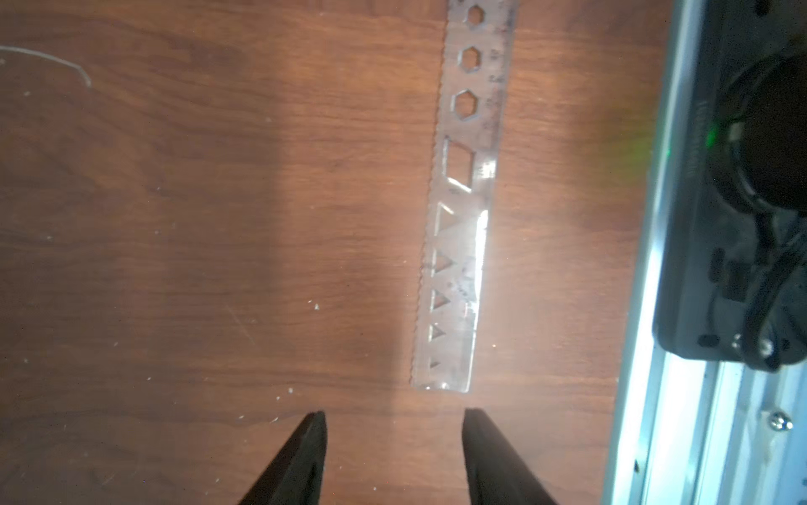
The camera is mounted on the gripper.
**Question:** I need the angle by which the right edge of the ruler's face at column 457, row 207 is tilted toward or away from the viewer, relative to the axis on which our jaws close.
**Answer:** 0°.

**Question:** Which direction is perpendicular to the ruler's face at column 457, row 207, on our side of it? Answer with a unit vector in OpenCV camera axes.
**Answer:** x=0.02, y=0.11, z=-0.99

